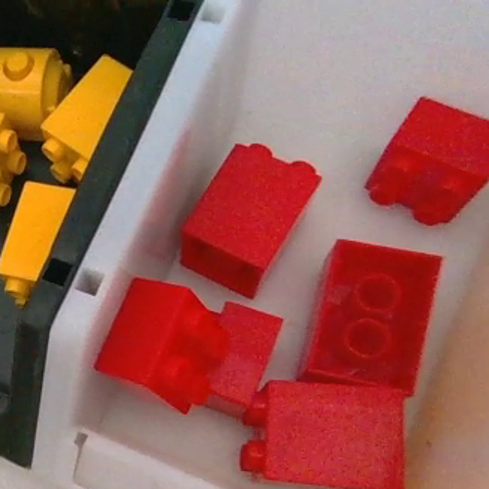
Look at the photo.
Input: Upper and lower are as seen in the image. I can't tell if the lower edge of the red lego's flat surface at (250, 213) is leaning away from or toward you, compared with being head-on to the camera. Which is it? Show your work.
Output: Normal (right, down, forward): [0.13, -0.39, -0.91]
Result: Toward
